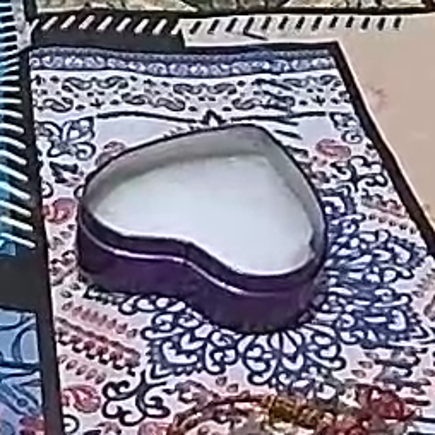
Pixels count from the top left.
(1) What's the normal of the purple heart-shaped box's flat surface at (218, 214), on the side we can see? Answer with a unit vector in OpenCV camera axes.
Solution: (0.03, -0.66, -0.75)
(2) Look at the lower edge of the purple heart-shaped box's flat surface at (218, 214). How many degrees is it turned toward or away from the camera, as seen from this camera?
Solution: 42 degrees toward the camera
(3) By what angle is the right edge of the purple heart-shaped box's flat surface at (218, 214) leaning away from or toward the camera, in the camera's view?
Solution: 2 degrees away from the camera
